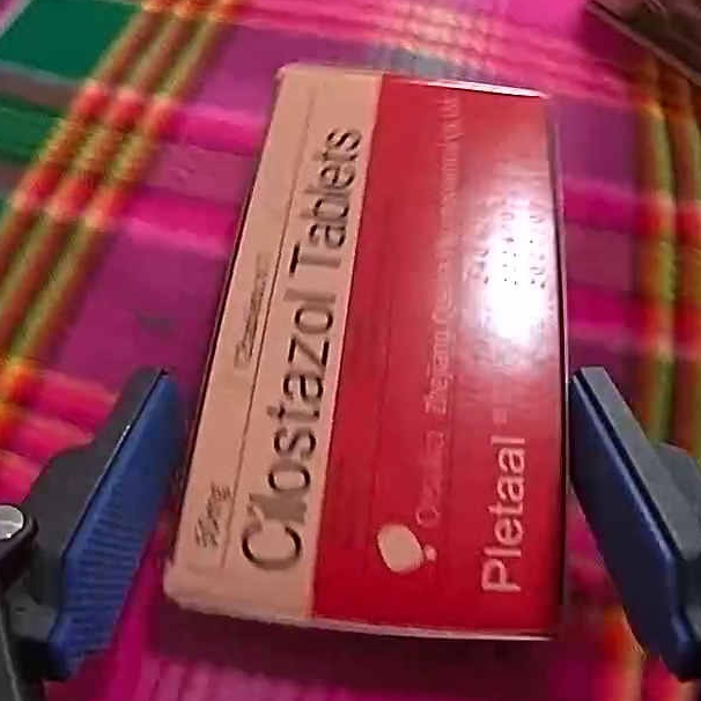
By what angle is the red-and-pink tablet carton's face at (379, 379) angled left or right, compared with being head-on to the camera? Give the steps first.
Normal (right, down, forward): [0.01, -0.44, -0.90]
Result: right by 3 degrees
